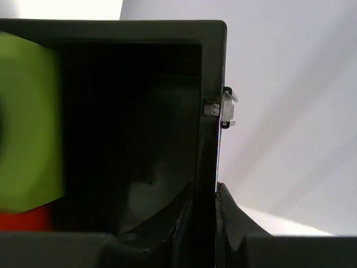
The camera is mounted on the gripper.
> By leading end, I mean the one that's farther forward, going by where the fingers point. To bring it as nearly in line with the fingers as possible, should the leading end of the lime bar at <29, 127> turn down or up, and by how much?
turn it 50 degrees down
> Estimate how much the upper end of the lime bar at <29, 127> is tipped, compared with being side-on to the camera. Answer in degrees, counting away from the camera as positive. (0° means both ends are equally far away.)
-8
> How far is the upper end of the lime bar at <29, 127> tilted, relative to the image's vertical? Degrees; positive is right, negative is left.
0
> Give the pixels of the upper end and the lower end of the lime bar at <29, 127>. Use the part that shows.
<29, 38> and <29, 211>
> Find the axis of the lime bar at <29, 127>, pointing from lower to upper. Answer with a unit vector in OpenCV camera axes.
[0.11, -0.99, -0.11]
